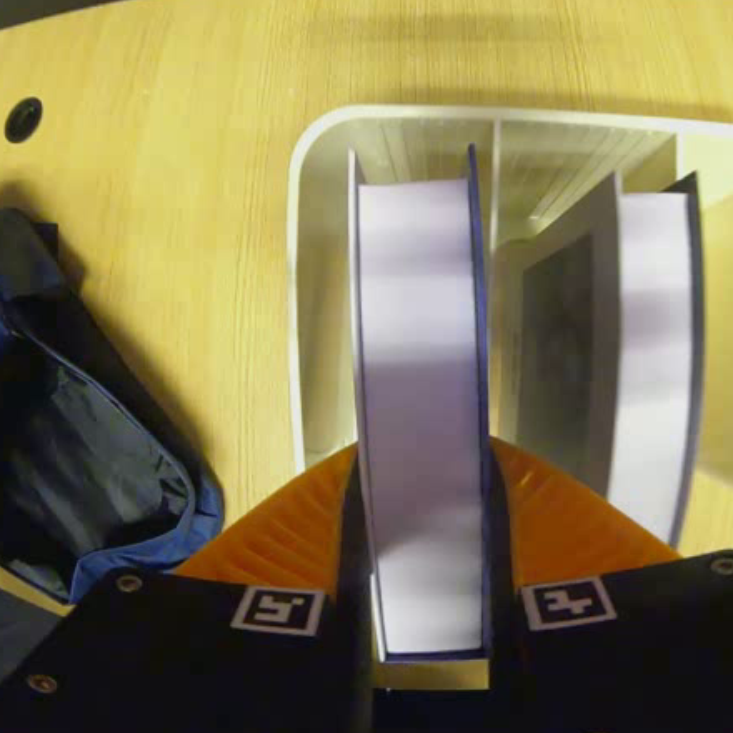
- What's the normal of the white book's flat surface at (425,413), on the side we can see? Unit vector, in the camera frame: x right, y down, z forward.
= x=-0.06, y=-0.07, z=-1.00
